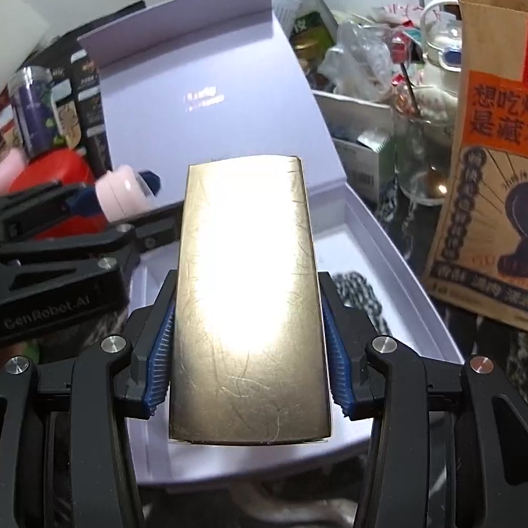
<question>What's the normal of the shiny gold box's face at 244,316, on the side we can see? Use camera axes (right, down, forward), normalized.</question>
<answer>x=-0.08, y=-0.40, z=-0.91</answer>
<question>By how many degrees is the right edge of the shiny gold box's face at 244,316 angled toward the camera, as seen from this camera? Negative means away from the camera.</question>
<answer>8</answer>
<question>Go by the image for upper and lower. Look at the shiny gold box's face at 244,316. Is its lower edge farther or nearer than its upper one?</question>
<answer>nearer</answer>
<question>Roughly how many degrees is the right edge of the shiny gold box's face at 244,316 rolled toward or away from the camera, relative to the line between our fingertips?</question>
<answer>toward by 7°</answer>
